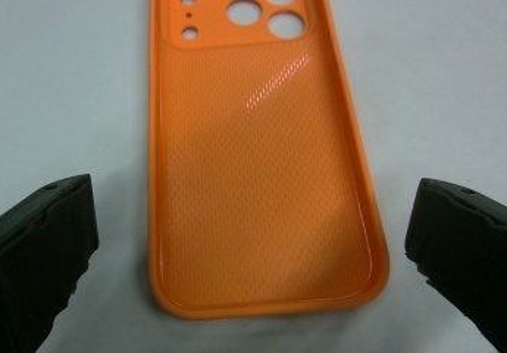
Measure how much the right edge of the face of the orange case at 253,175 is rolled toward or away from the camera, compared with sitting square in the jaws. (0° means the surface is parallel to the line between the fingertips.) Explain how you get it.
Normal (right, down, forward): x=0.06, y=-0.35, z=-0.94
Line between the fingertips: x=1.00, y=0.00, z=0.10
Result: toward by 2 deg

